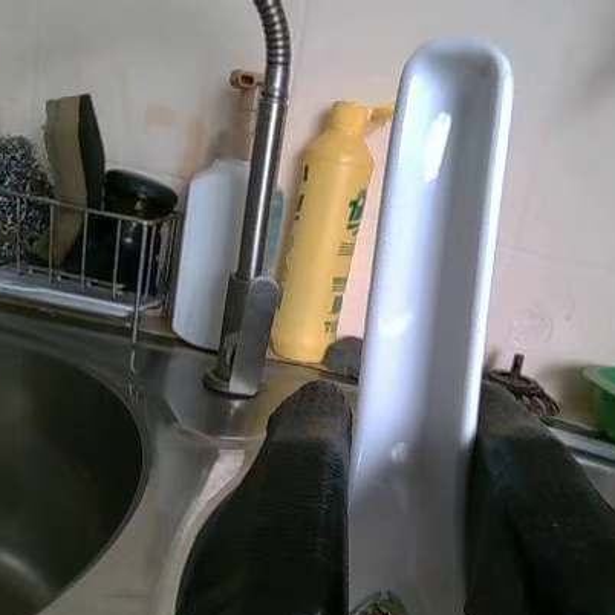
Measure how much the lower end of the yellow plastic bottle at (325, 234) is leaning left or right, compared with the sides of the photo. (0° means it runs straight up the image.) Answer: Left by 12 deg
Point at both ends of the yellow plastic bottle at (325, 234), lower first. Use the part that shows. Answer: (298, 361) and (354, 97)
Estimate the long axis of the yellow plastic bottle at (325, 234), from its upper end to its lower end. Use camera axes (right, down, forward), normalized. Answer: [-0.20, 0.97, 0.15]
